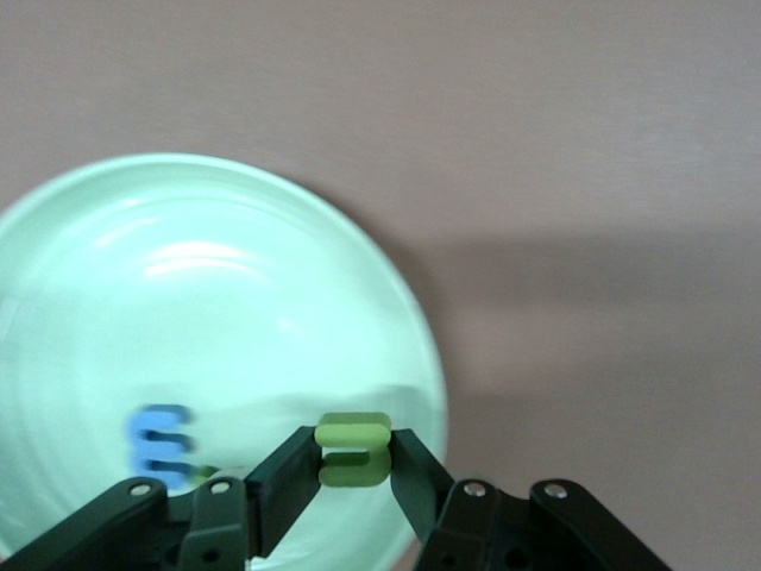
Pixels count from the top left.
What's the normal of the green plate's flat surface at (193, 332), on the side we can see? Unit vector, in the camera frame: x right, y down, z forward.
[-0.05, 0.13, -0.99]

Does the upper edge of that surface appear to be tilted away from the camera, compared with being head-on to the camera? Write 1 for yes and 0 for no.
0

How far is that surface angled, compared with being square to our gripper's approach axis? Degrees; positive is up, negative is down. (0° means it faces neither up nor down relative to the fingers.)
-3

